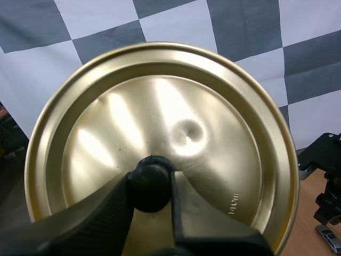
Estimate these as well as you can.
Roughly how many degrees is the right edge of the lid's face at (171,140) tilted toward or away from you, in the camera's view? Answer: toward me by 4°
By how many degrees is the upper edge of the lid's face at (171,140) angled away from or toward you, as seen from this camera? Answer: 0°
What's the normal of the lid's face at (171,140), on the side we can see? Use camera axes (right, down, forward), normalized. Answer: [-0.08, -0.06, -1.00]
